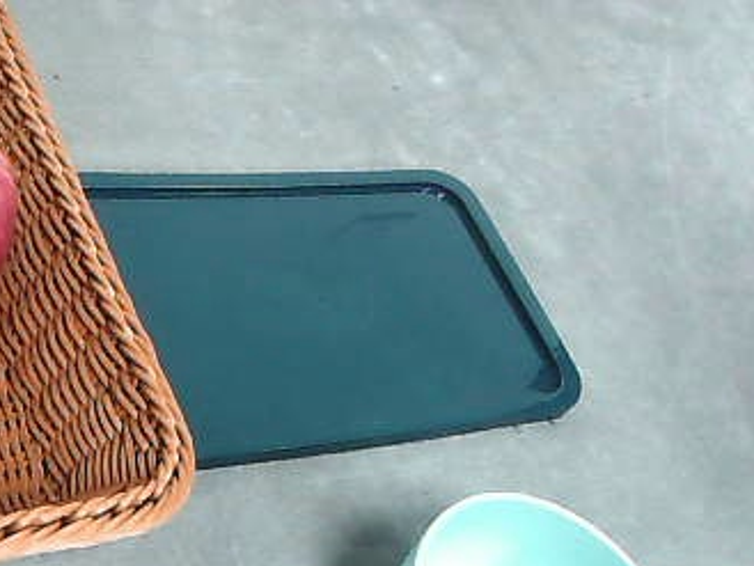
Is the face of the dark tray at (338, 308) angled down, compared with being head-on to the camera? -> No.
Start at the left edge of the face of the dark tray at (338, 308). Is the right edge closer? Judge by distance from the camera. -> No.
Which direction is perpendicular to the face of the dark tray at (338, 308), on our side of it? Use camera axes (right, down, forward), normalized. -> [0.50, -0.63, -0.59]
